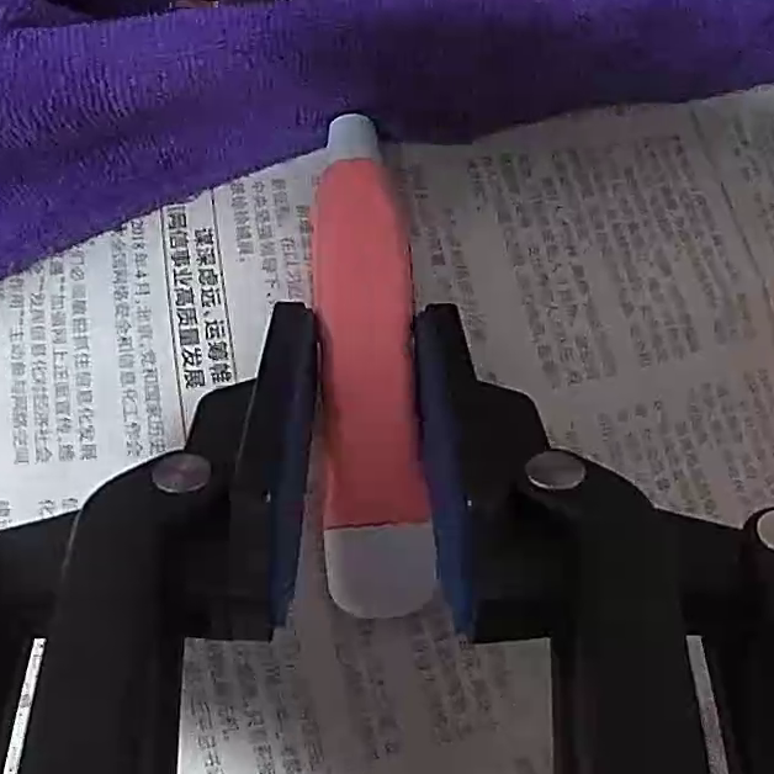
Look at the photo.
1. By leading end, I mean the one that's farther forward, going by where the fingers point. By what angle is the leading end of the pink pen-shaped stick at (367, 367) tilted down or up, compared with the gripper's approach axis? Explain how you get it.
Ends: upper (354, 114); lower (381, 617)
Axis, lower to upper (right, down, forward): [-0.06, -0.94, 0.33]
Fingers: [-0.04, -0.57, 0.82]
Result: 36° up
